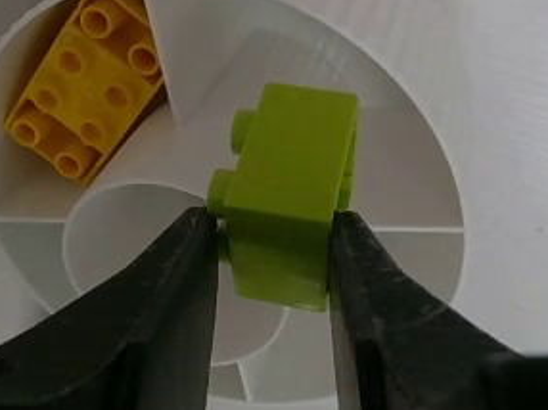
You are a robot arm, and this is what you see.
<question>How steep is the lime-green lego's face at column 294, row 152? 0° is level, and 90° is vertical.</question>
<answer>67°</answer>
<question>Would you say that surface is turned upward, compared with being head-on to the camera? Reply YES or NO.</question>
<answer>YES</answer>
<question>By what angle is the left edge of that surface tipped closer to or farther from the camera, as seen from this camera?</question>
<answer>closer to the camera by 3°</answer>
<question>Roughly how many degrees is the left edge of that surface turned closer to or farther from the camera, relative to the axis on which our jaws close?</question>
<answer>closer to the camera by 3°</answer>
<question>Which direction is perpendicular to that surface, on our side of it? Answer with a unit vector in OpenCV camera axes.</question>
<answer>x=0.02, y=-0.50, z=-0.87</answer>
